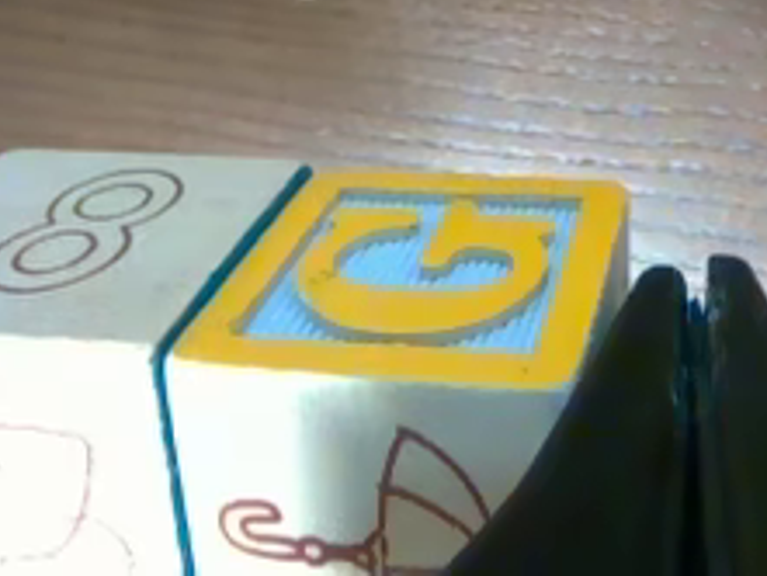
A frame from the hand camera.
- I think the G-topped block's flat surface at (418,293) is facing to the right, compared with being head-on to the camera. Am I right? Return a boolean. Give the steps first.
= Normal (right, down, forward): (-0.09, -0.85, -0.51)
Result: False
